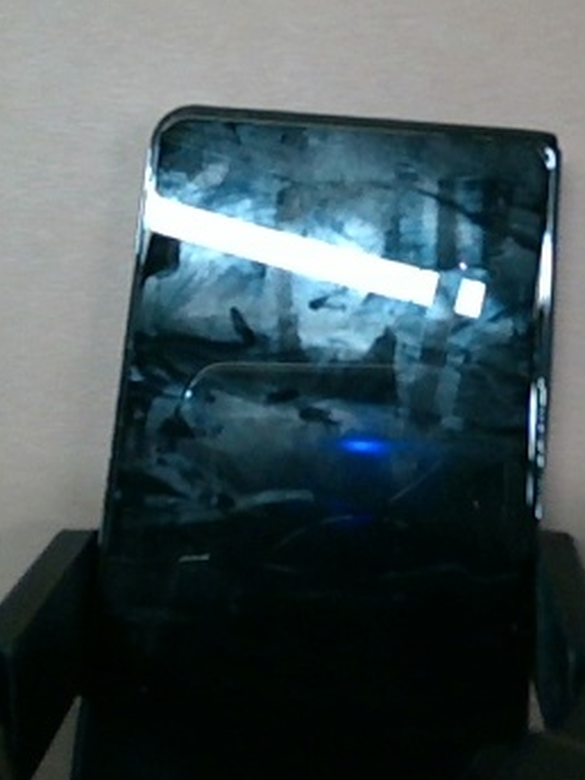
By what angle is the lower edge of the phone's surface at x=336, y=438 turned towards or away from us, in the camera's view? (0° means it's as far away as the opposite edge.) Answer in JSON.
{"direction": "away", "degrees": 4}
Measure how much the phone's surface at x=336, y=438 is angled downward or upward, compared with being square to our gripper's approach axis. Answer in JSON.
{"direction": "up", "degrees": 15}
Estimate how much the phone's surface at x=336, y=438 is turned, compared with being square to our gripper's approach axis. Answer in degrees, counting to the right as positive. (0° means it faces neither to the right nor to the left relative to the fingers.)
-1
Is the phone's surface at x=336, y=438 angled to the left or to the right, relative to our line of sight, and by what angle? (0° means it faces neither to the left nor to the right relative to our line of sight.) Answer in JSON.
{"direction": "left", "degrees": 4}
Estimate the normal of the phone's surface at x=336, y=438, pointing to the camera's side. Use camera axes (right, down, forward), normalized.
[-0.11, 0.01, -0.99]
